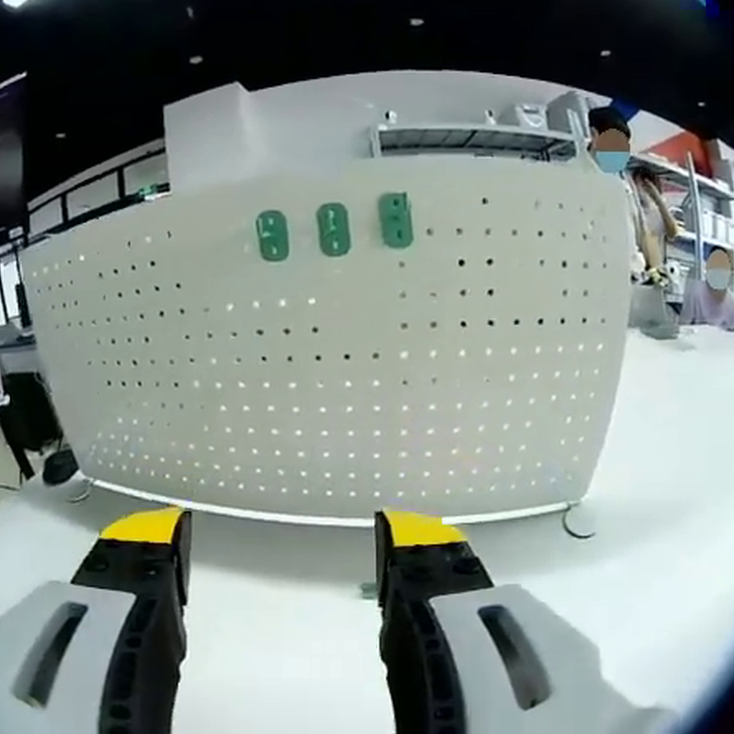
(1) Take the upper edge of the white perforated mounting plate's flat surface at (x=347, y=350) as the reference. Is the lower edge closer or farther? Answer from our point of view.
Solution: Farther.
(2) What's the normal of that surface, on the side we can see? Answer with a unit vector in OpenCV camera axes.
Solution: [-0.03, 0.35, -0.94]
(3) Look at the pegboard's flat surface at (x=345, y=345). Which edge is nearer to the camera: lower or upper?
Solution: The upper edge.
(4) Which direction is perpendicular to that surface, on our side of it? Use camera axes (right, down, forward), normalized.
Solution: [-0.03, 0.35, -0.94]
